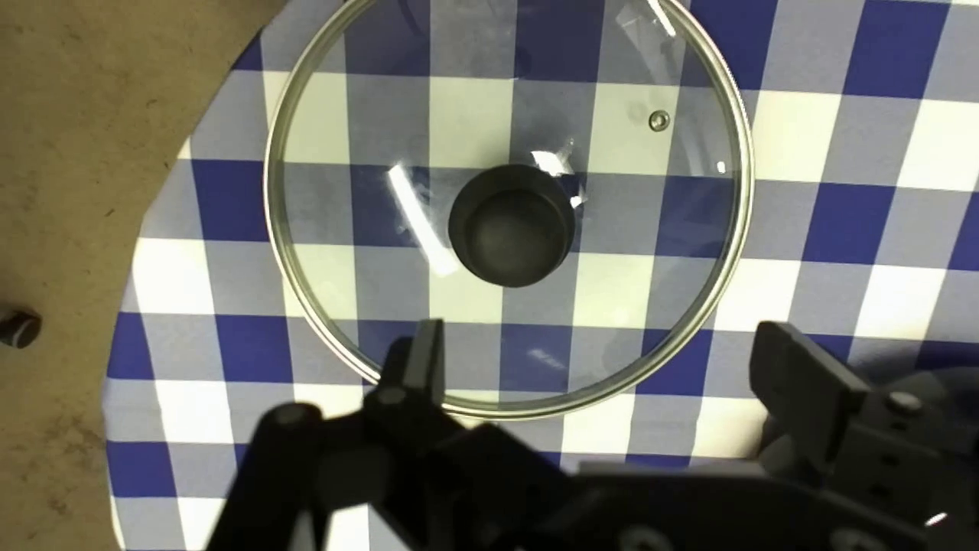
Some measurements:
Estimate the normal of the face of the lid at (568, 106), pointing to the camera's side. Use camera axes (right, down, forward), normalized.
x=-0.01, y=0.35, z=-0.94
